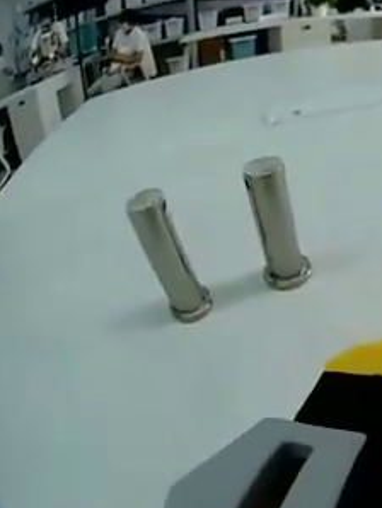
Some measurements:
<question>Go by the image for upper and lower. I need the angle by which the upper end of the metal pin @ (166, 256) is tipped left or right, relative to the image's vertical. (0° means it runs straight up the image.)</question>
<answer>left by 25°</answer>
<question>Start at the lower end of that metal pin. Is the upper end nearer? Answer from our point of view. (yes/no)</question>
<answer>yes</answer>
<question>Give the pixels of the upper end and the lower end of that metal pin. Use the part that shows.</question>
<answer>(140, 192) and (198, 318)</answer>
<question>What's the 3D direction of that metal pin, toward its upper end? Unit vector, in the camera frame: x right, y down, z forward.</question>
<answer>x=-0.34, y=-0.77, z=-0.54</answer>
